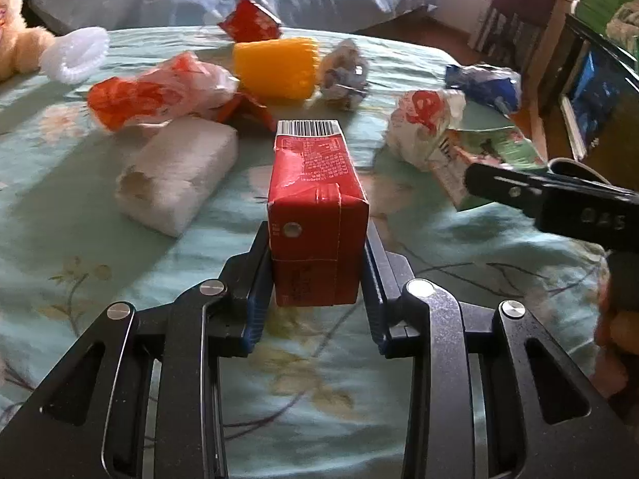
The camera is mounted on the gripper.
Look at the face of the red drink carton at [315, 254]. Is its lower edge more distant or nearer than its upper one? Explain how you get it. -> Normal (right, down, forward): x=0.06, y=0.62, z=-0.78
Result: more distant
